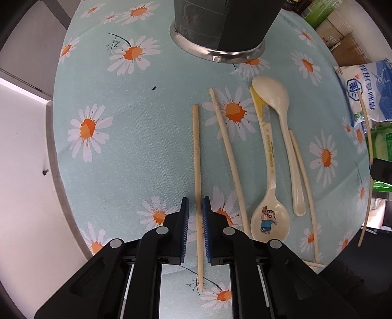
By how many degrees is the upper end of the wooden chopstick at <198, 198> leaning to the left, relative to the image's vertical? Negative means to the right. 2
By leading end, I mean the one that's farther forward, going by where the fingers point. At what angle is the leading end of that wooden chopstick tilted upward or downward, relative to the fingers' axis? 75° upward
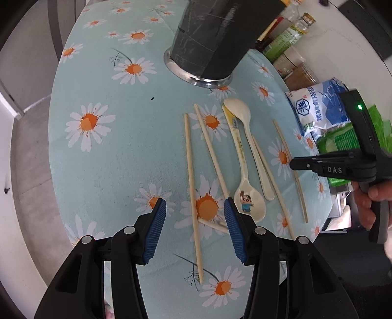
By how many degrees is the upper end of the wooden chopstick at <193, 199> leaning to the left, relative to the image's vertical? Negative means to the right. 5
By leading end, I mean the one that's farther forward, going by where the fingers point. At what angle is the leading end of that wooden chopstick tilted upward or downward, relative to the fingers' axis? 61° upward
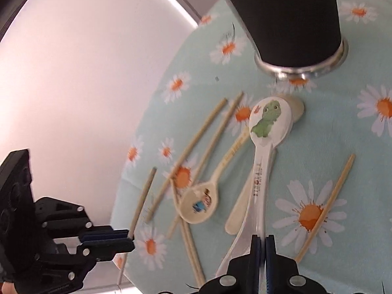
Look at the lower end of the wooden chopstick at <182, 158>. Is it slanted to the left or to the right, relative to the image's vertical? to the left
